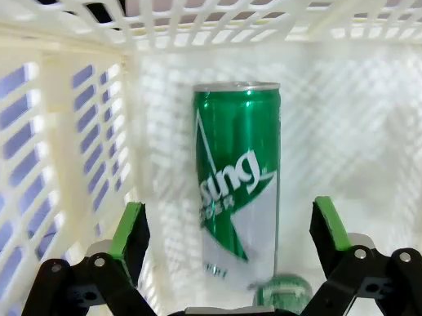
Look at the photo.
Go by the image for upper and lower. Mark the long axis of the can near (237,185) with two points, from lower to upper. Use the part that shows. (241,288) and (233,82)
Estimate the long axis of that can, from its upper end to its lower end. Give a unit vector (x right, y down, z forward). (0.06, 0.95, 0.31)
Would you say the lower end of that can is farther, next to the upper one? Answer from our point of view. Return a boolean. true
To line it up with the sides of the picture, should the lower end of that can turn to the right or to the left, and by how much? turn it 2 degrees to the left
